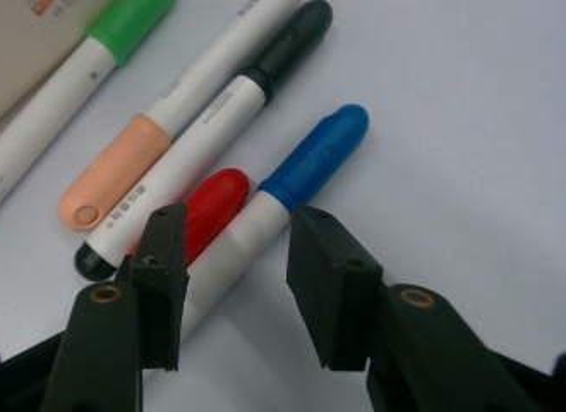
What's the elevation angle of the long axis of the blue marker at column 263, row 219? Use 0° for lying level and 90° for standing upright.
0°.

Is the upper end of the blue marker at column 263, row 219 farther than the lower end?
Yes.

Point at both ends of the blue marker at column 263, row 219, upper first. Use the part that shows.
column 359, row 106 and column 171, row 325

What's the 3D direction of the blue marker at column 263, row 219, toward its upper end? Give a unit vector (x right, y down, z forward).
x=0.61, y=-0.73, z=0.29

